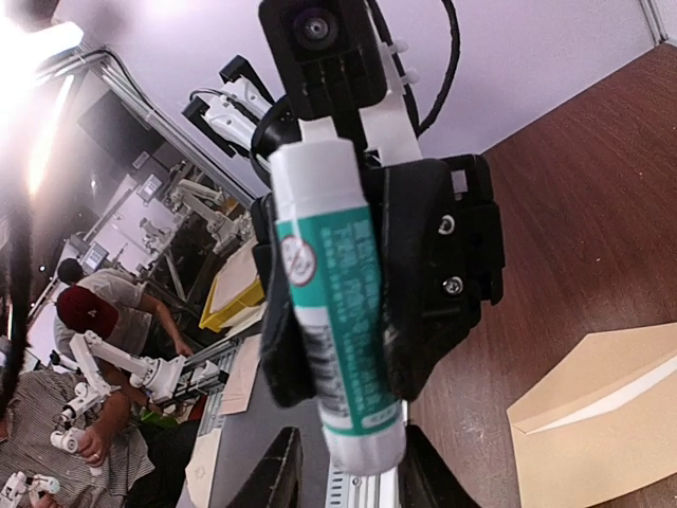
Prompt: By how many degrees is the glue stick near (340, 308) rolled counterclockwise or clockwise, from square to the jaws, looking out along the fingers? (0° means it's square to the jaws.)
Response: CCW by 9 degrees

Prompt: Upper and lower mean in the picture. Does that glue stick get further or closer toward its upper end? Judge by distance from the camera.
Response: Closer

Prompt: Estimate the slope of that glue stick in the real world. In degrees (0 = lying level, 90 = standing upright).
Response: 49 degrees

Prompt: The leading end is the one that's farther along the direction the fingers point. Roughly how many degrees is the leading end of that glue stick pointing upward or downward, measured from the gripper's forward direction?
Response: Up by 73 degrees

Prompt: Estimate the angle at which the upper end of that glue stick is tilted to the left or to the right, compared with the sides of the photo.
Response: Left by 10 degrees

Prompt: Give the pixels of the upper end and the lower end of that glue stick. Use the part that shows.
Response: (311, 140) and (370, 475)

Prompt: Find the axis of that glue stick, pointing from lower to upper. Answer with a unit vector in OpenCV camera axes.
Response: (-0.16, -0.98, -0.12)

